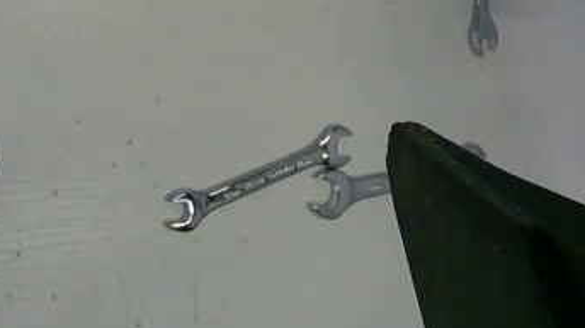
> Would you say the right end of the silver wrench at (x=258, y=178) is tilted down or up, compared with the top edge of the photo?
Up.
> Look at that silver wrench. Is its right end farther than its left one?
Yes.
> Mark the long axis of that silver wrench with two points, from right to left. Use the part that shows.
(x=353, y=138) and (x=163, y=218)
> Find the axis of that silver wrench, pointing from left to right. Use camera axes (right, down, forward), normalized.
[0.76, -0.33, 0.56]
